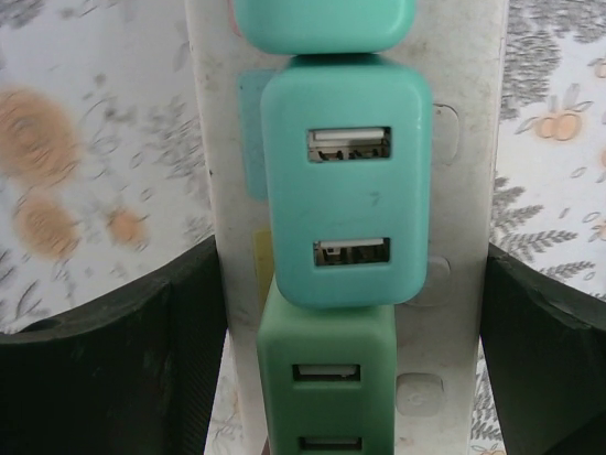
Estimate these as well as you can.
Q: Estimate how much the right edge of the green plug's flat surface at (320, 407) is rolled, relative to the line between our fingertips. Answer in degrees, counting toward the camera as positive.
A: 0
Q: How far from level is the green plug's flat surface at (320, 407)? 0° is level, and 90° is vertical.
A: 2 degrees
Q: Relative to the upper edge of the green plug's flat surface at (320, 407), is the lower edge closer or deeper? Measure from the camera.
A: deeper
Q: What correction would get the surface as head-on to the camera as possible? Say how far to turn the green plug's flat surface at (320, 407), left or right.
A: turn it right by 6 degrees
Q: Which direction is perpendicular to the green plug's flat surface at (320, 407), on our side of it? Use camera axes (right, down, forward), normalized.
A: [-0.12, 0.40, -0.91]
